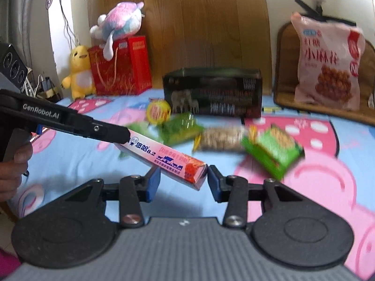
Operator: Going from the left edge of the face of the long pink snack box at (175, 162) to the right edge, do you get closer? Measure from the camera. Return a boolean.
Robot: True
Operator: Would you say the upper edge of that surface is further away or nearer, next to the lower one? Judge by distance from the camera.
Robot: Further away.
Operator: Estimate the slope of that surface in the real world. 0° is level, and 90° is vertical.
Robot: 28°.
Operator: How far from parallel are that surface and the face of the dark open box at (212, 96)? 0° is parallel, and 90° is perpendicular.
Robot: 59°.
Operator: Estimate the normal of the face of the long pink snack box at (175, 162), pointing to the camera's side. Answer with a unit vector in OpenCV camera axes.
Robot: [-0.17, -0.49, -0.86]
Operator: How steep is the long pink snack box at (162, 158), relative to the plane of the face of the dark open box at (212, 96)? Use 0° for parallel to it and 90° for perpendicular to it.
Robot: 14°.
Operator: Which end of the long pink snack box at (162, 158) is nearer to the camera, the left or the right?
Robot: Right.
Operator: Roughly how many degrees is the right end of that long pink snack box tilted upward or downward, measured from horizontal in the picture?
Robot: 28° down.
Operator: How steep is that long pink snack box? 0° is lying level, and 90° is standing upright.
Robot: 9°.
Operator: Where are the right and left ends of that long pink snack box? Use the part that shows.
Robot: (205, 179) and (119, 134)
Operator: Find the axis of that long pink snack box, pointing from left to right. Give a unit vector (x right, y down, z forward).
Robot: [0.84, 0.35, -0.42]
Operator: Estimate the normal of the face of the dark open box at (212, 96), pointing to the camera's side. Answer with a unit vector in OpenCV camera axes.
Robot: [-0.33, 0.49, -0.81]
